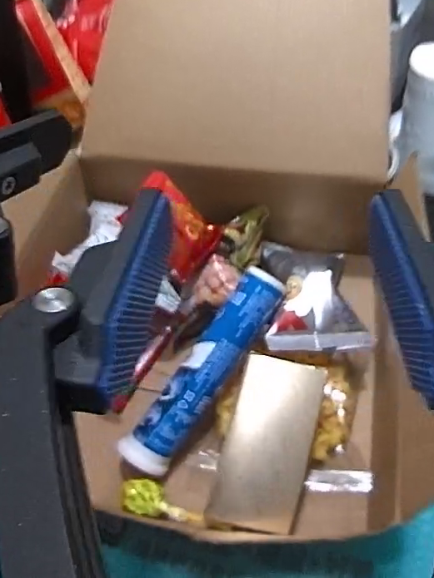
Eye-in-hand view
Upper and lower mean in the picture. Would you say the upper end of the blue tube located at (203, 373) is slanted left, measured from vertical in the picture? Nope.
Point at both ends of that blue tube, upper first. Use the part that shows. (269, 274) and (135, 467)
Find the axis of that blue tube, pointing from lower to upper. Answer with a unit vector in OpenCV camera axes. x=0.55, y=-0.84, z=0.06
